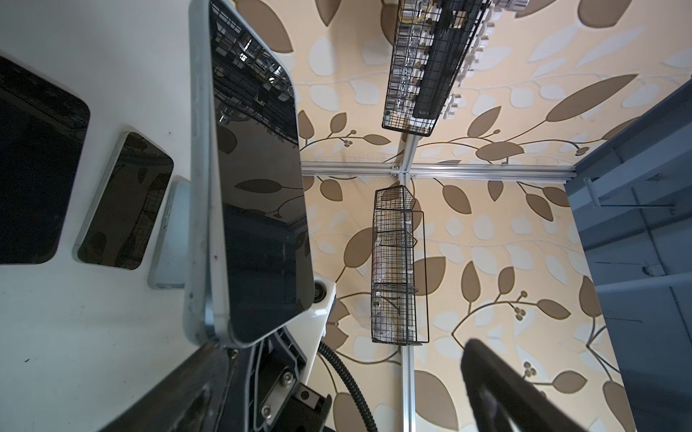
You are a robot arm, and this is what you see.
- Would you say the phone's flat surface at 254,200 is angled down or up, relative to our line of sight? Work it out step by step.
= Normal (right, down, forward): (0.93, -0.16, -0.32)
Result: Up
